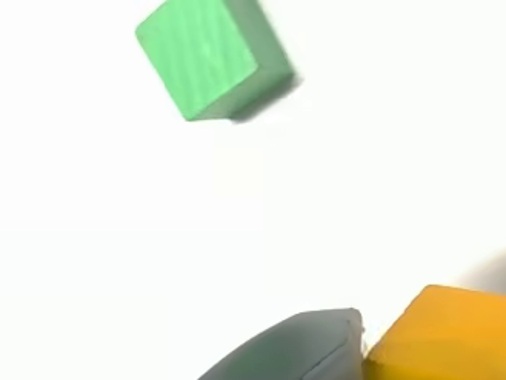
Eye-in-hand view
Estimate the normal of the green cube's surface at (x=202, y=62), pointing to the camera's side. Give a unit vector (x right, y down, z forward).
x=-0.40, y=0.13, z=-0.91
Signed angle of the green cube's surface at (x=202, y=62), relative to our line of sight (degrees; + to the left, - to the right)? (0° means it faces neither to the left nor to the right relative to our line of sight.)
28
